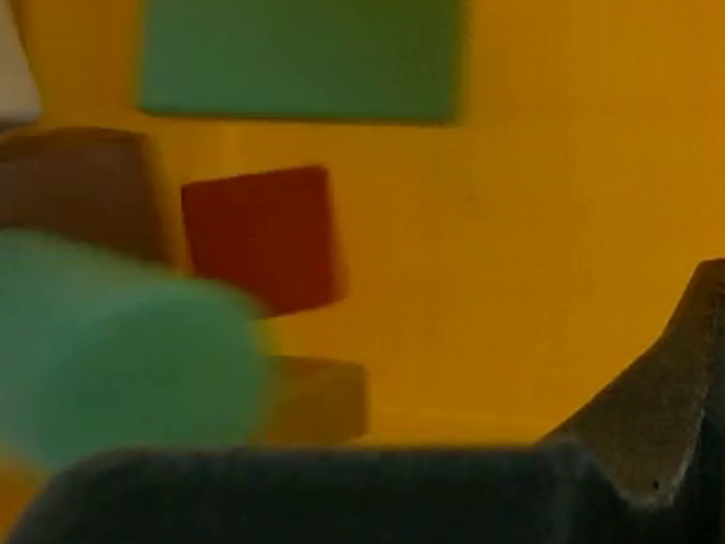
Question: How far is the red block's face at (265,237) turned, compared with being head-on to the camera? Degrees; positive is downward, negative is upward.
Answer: 0

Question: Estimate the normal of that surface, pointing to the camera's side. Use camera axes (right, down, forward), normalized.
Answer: [0.02, 0.03, -1.00]

